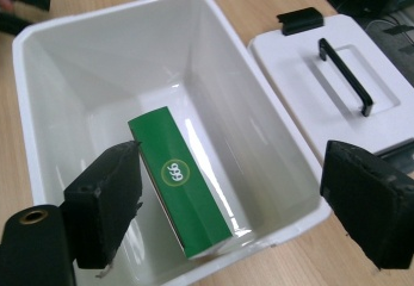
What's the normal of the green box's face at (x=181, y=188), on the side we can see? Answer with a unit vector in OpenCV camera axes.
[0.00, -0.43, -0.90]
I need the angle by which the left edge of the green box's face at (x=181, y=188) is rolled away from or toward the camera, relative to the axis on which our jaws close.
0°
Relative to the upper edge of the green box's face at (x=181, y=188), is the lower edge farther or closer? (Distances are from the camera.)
closer
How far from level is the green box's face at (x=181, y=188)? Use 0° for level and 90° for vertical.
1°
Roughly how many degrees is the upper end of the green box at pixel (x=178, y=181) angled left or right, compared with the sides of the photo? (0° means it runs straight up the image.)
24° left
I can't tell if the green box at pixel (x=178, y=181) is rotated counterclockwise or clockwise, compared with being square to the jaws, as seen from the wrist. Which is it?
counterclockwise
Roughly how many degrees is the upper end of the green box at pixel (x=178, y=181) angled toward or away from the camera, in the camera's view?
20° away from the camera
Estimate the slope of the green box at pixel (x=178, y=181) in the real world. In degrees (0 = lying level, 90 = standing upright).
1°
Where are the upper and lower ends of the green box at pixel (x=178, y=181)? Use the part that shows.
(x=148, y=112) and (x=209, y=252)
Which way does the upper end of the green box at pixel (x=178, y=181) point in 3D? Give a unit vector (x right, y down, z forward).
[-0.43, -0.82, 0.39]
